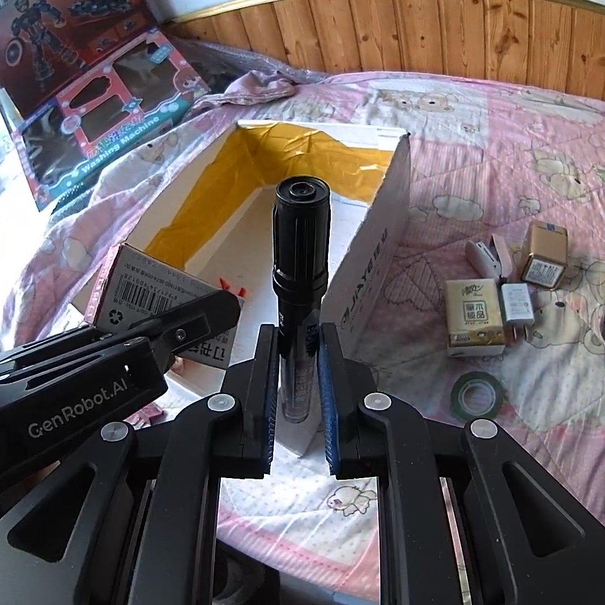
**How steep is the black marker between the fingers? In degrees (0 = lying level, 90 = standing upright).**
73 deg

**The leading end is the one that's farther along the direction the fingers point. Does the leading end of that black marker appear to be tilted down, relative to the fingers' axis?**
yes

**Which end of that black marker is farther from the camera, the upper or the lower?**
lower

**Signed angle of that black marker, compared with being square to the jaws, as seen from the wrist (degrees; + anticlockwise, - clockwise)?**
0

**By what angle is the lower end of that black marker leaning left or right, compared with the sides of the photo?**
1 deg left

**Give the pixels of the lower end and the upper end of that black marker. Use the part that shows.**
(295, 423) and (301, 175)

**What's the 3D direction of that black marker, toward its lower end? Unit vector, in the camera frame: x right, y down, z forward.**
(-0.02, 0.68, 0.73)

